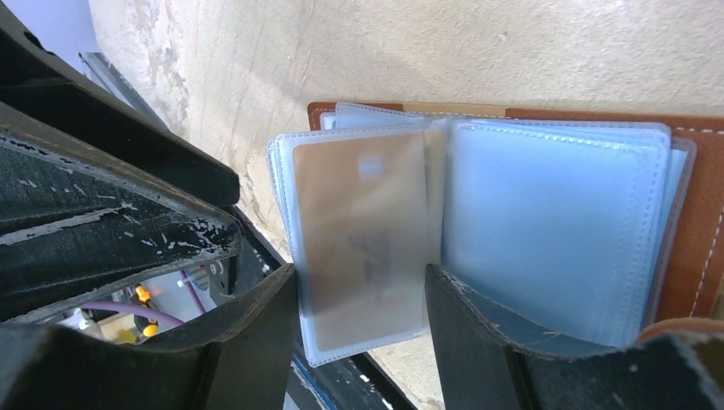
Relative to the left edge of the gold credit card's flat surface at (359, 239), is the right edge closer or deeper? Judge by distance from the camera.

Deeper.

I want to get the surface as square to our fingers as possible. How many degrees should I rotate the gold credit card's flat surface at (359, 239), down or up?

Turn it 28° down.

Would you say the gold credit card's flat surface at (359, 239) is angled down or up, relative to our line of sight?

Down.

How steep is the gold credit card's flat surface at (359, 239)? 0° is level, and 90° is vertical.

63°.

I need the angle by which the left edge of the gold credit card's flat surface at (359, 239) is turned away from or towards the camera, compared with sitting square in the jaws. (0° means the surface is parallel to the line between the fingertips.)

18° towards the camera.

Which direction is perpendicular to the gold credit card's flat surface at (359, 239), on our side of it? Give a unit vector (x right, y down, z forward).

[0.29, 0.30, -0.91]

